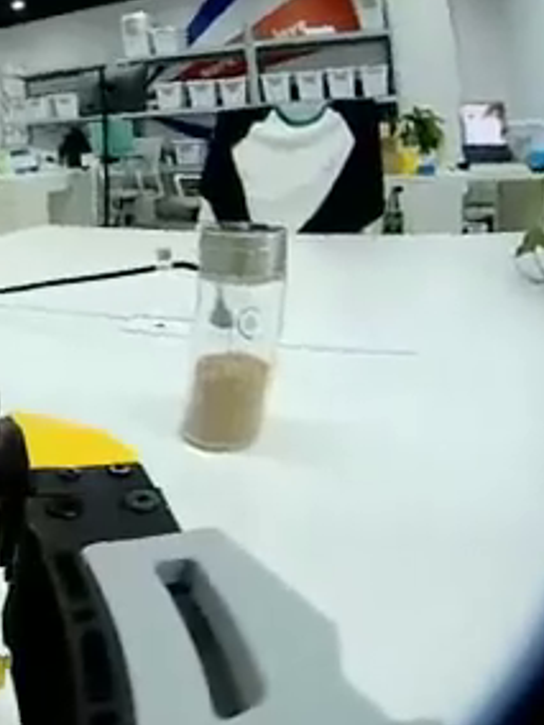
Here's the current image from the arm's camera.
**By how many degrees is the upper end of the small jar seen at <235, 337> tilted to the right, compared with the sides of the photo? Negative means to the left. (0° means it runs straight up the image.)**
5

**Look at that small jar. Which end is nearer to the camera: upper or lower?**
upper

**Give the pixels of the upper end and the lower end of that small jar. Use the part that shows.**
<239, 223> and <218, 451>

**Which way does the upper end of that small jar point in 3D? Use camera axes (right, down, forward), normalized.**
[0.07, -0.94, -0.34]

